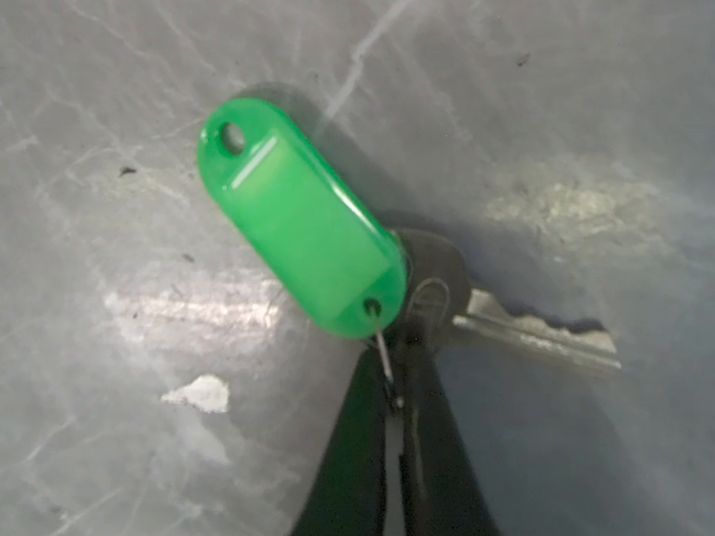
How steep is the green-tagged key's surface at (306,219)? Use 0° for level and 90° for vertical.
2 degrees
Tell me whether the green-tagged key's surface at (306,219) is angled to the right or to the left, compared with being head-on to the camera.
left
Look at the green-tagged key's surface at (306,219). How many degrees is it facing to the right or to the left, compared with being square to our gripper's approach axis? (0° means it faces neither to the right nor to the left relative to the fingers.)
6 degrees left
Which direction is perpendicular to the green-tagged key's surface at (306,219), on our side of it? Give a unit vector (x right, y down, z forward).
(-0.16, 0.35, -0.92)
